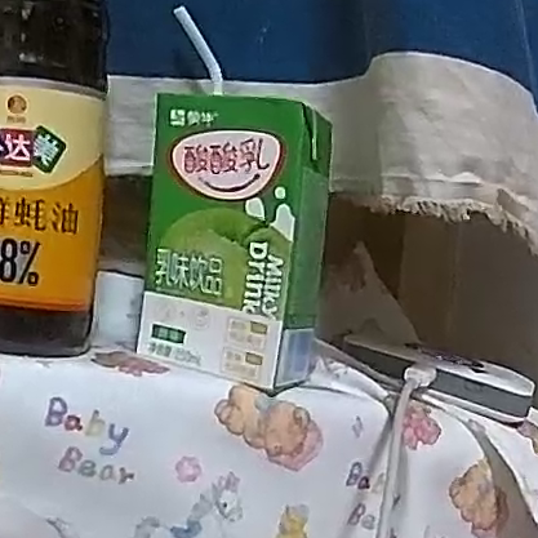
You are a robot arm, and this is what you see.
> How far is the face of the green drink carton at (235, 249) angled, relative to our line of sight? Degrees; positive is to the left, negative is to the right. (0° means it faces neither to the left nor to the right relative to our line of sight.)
24
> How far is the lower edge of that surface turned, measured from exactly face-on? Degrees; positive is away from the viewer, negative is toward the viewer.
-4
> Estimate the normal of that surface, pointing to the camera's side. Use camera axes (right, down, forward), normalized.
(-0.36, -0.05, -0.93)
